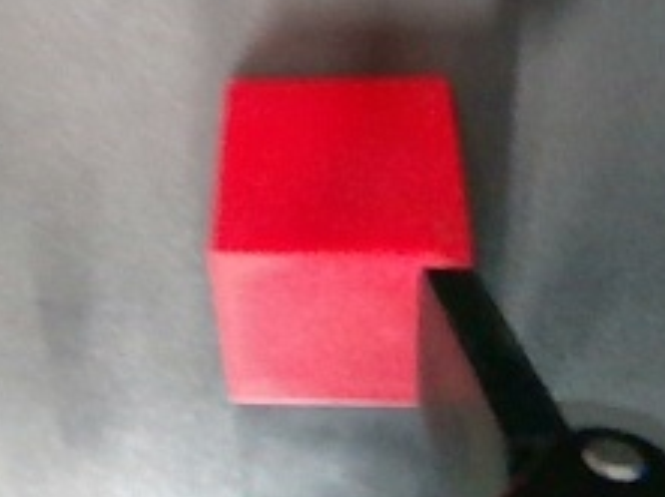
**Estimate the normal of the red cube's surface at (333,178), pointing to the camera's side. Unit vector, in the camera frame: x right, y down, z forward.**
x=-0.03, y=-0.63, z=-0.77

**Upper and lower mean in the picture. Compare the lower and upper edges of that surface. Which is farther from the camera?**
Upper.

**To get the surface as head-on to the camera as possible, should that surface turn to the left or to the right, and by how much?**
Turn it right by 2°.

